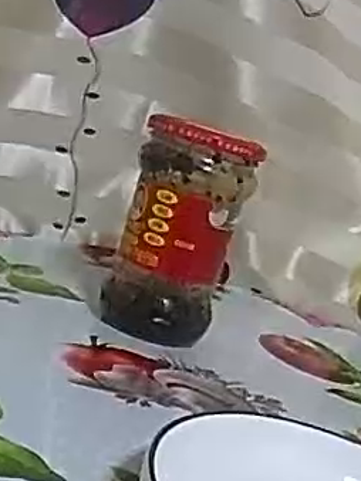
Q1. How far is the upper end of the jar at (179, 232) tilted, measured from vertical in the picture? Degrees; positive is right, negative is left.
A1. 14

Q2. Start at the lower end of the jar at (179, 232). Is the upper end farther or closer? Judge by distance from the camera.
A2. Closer

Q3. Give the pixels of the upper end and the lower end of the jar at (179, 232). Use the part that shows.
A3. (206, 125) and (151, 341)

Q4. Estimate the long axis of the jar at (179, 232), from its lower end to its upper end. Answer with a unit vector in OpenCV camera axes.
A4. [0.25, -0.95, -0.17]

